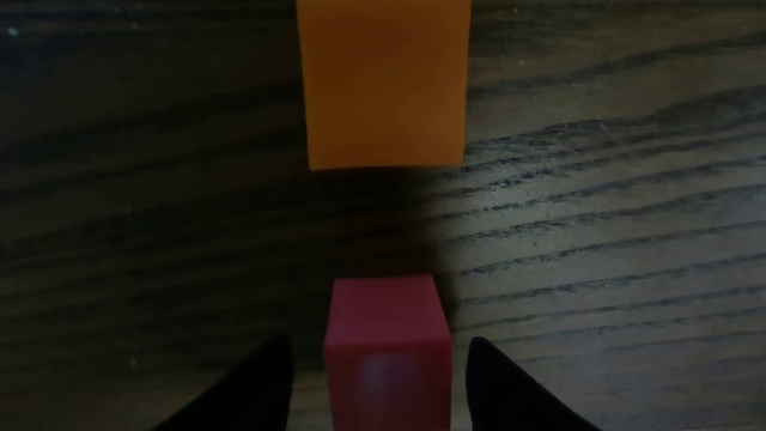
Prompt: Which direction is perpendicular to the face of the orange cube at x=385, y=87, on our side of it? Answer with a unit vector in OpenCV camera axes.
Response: x=0.06, y=0.36, z=-0.93

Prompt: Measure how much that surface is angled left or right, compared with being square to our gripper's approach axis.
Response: Right by 6°.

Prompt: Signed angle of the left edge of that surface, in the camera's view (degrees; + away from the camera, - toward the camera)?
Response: -4

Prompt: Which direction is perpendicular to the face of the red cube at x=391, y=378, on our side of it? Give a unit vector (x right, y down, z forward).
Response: x=0.05, y=0.21, z=-0.98

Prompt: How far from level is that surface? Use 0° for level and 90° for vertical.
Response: 7°.

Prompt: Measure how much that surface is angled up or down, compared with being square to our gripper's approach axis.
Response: Up by 14°.

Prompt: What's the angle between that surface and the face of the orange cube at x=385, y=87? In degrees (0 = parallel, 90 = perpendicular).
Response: 9°.

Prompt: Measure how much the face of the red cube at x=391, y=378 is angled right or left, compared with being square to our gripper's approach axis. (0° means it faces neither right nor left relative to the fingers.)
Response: Right by 6°.

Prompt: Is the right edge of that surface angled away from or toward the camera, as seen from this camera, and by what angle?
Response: Away from the camera by 5°.

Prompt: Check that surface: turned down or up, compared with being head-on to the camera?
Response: Down.

